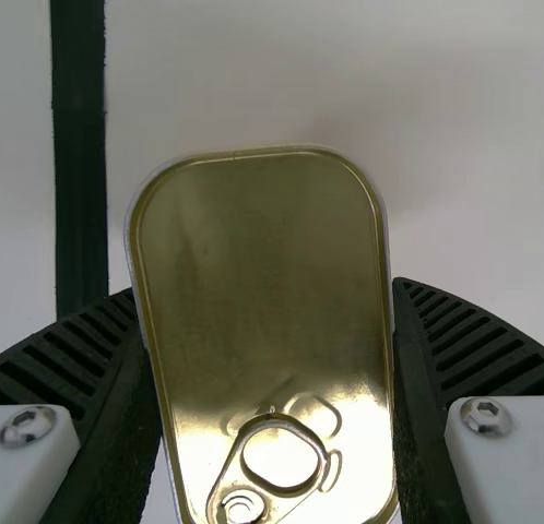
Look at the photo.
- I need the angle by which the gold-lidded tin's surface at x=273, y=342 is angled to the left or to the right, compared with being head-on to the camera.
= To the right by 1 degree
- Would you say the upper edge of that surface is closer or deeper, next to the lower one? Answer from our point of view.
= Closer
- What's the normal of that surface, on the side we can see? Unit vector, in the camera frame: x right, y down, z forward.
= (0.01, 0.08, -1.00)
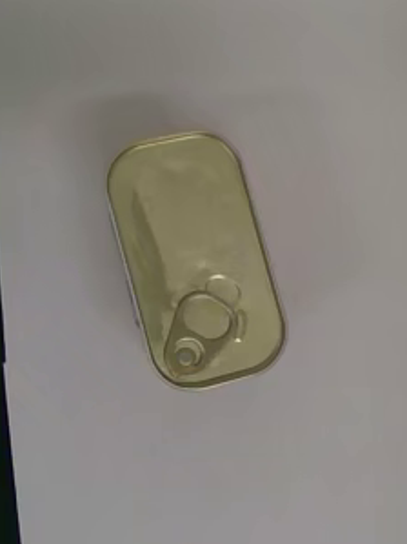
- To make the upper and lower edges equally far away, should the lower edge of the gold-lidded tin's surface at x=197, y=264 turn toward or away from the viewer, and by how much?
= Turn it away from the viewer by 7 degrees
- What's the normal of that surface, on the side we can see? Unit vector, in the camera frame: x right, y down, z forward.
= (0.13, -0.11, -0.99)
